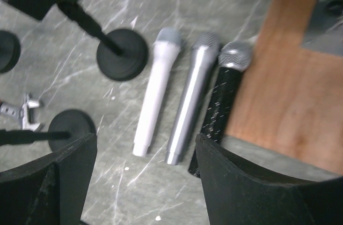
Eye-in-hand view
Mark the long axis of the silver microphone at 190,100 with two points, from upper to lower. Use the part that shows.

211,32 and 170,164

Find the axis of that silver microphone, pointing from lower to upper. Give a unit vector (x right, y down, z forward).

x=0.29, y=-0.96, z=-0.03

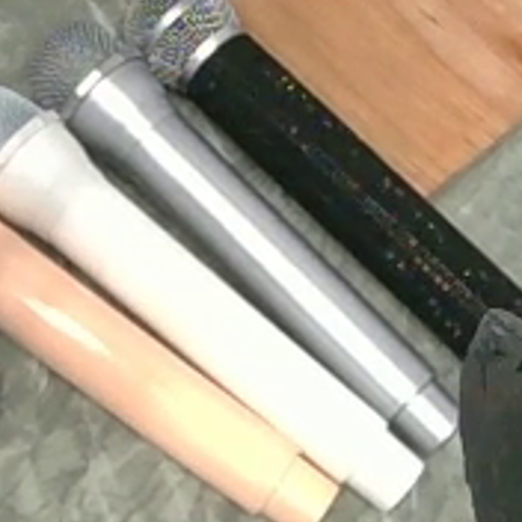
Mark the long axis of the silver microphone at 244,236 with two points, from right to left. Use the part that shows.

451,434 and 44,45

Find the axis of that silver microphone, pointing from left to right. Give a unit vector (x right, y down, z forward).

x=0.72, y=0.69, z=-0.12

